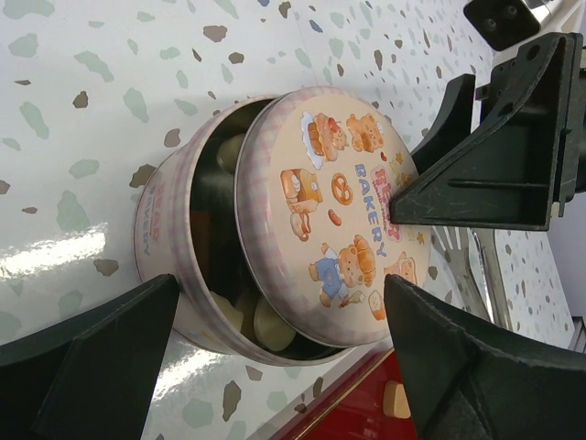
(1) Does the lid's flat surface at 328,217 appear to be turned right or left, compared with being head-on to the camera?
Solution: Right.
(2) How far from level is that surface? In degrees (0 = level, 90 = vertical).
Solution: 0 degrees.
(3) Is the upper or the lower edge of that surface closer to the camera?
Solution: The lower edge.
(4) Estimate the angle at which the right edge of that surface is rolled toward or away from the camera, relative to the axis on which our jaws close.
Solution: 39 degrees away from the camera.
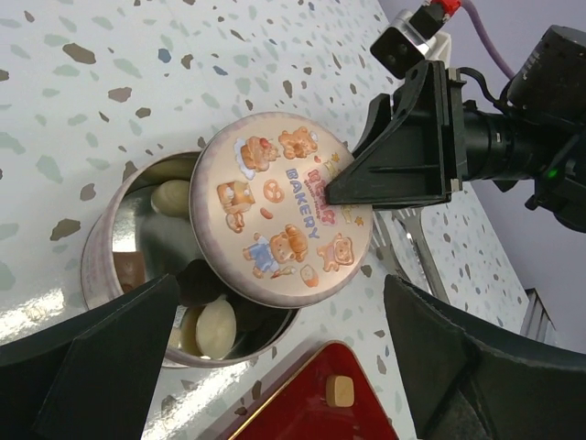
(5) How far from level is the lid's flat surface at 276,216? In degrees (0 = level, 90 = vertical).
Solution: 14 degrees.
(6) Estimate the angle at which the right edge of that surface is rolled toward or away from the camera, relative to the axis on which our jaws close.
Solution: 26 degrees away from the camera.
